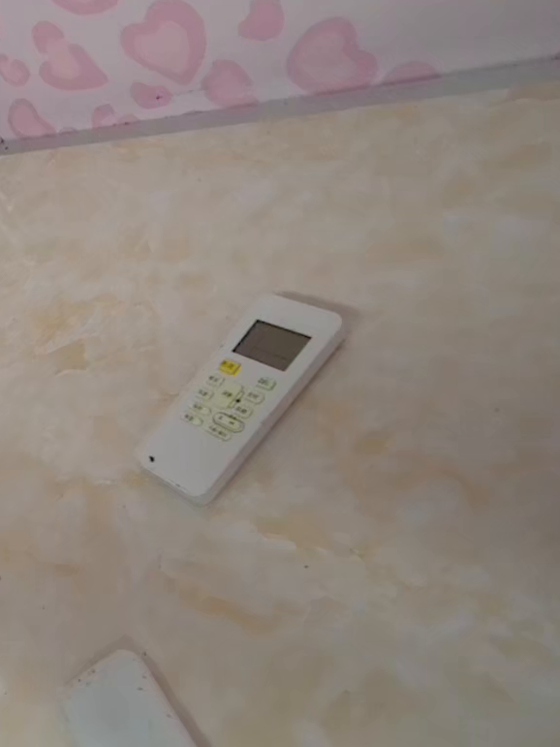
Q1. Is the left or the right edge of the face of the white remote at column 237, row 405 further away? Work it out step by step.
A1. Normal (right, down, forward): [-0.22, -0.55, -0.81]
Result: left

